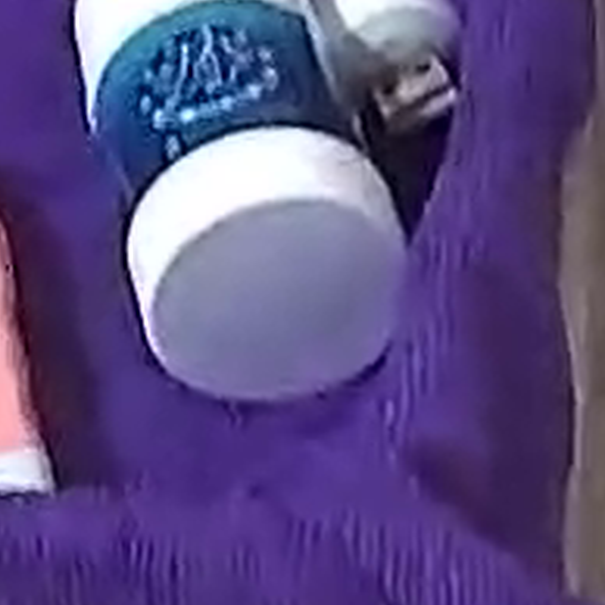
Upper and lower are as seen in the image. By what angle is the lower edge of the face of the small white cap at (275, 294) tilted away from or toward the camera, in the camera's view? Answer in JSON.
{"direction": "away", "degrees": 38}
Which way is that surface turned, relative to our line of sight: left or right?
right
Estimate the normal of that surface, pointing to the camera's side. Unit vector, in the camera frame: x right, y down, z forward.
[0.17, 0.61, -0.78]
